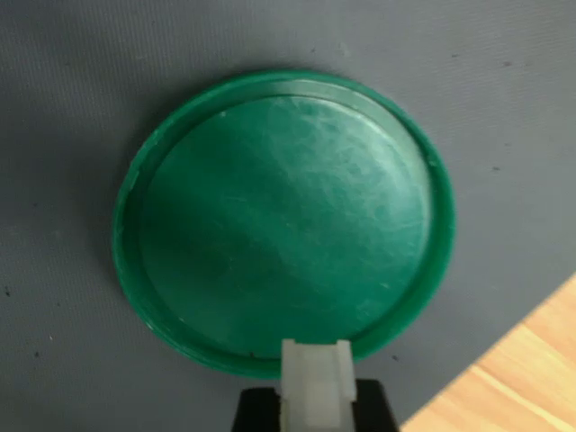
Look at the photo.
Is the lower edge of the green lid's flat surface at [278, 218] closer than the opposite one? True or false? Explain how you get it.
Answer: Normal (right, down, forward): (0.09, 0.42, -0.90)
Result: false
